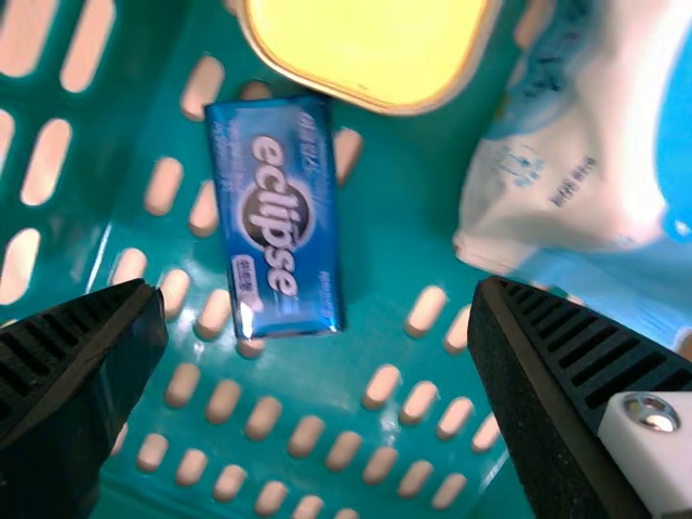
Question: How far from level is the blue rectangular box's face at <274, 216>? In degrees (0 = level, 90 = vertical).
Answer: 4°

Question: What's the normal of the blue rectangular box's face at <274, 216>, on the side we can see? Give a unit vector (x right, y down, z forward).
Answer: x=0.03, y=0.20, z=-0.98

